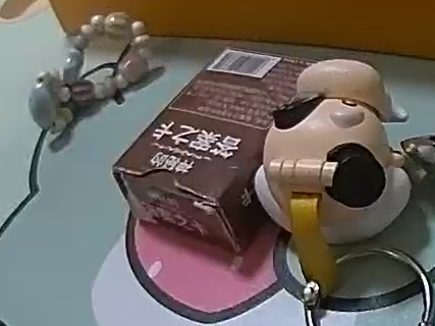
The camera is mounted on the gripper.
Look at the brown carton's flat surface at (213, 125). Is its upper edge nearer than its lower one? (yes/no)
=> no
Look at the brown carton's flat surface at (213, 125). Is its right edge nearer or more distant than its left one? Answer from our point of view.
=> nearer
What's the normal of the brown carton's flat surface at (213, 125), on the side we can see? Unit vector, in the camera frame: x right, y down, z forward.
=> (-0.32, -0.71, -0.63)
